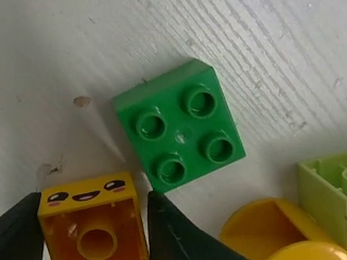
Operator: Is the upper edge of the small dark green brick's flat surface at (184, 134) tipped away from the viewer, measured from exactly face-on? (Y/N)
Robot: N
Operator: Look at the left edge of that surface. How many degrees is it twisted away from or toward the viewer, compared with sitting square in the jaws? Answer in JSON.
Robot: {"direction": "toward", "degrees": 2}
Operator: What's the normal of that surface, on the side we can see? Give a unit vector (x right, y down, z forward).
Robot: x=0.17, y=0.26, z=-0.95
